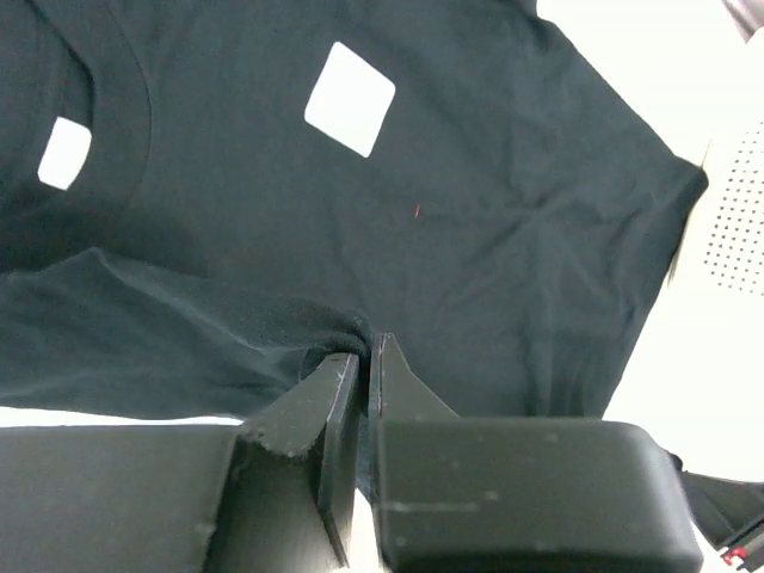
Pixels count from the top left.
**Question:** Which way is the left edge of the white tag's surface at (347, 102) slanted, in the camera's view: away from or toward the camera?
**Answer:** toward

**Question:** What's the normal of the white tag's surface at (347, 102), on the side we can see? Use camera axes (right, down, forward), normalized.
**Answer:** (0.53, 0.23, -0.82)

